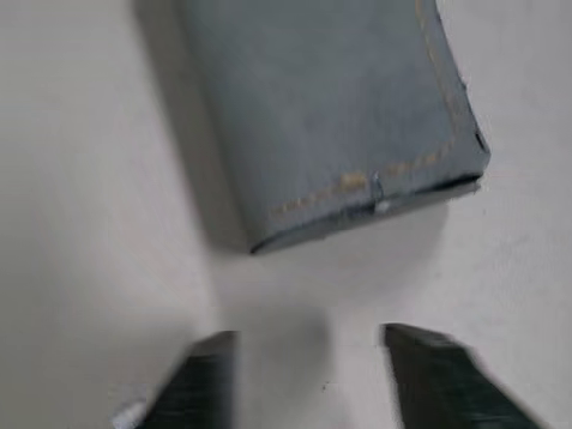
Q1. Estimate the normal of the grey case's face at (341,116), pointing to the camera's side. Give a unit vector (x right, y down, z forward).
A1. [0.05, -0.30, -0.95]

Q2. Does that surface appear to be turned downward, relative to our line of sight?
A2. No.

